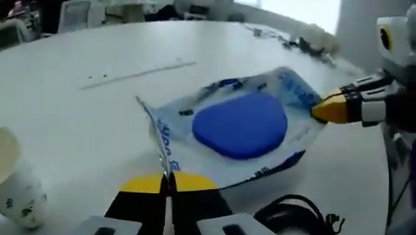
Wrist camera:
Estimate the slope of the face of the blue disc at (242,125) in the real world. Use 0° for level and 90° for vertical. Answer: 12 degrees
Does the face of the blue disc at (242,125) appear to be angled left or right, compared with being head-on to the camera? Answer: right
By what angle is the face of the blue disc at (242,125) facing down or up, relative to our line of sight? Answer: 41 degrees up
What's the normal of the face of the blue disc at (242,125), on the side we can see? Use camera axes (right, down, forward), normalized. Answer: (0.11, -0.66, -0.74)
